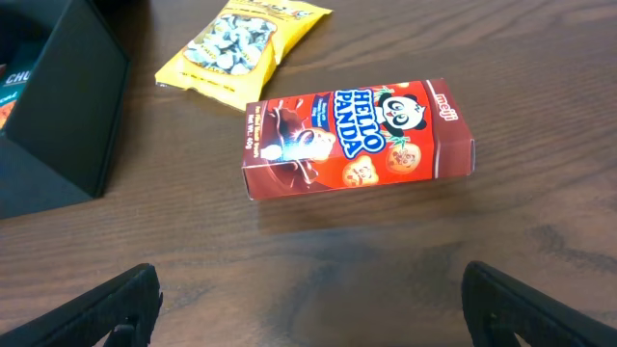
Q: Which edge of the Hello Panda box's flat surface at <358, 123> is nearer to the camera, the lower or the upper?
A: lower
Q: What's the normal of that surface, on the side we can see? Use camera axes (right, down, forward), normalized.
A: [-0.10, -0.55, -0.83]
